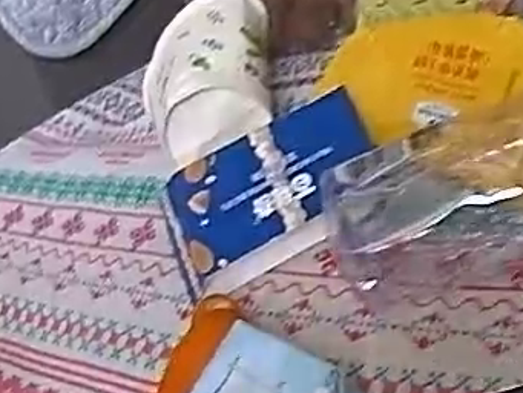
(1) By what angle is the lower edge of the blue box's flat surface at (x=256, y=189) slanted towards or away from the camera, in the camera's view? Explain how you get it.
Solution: Normal (right, down, forward): (-0.39, -0.44, -0.81)
Result: Towards by 29 degrees
